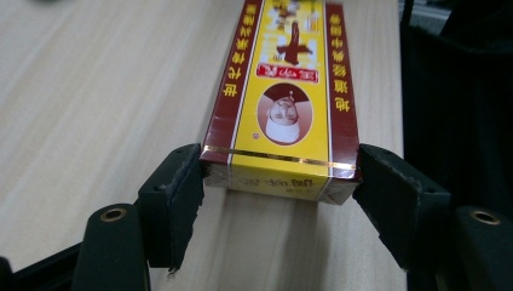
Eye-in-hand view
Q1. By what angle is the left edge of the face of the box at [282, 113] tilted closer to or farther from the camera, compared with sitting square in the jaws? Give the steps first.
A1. Normal (right, down, forward): (-0.01, -0.44, -0.90)
Line between the fingertips: (1.00, 0.00, 0.00)
Result: 1 deg farther

